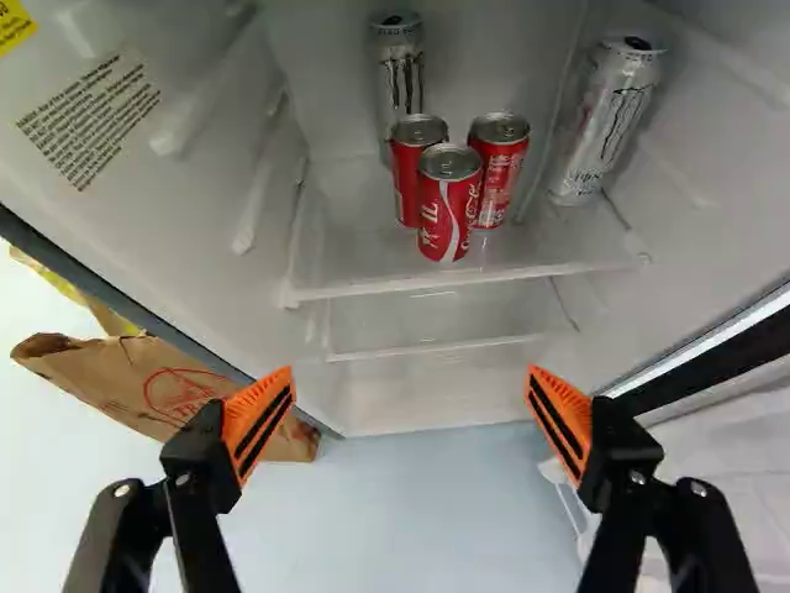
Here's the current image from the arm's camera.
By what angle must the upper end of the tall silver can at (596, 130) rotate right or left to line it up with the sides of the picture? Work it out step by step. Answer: Ends: upper (636, 35); lower (564, 206)
Result: Turn it left by 23 degrees.
